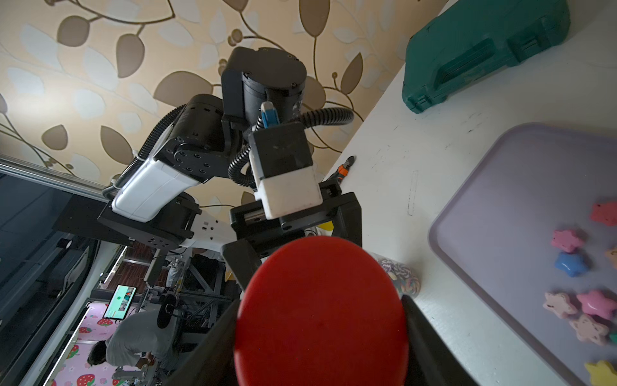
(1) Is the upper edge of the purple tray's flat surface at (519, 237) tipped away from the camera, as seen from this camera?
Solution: yes
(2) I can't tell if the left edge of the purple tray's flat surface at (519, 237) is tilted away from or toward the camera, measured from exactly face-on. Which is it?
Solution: away
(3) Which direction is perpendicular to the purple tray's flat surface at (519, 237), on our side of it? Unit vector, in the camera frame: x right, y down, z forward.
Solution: x=-0.83, y=-0.35, z=-0.44
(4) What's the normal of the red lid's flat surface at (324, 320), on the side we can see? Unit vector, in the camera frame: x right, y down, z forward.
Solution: x=-0.07, y=-0.44, z=-0.89
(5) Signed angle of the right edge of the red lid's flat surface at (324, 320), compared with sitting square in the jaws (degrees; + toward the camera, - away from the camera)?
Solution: 3
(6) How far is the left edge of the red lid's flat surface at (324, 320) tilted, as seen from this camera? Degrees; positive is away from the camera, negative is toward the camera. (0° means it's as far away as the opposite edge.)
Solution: 0
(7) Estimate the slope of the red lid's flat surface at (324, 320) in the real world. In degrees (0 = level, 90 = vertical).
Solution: 53 deg
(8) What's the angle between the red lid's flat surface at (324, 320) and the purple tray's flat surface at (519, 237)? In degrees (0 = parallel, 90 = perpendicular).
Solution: 53 deg
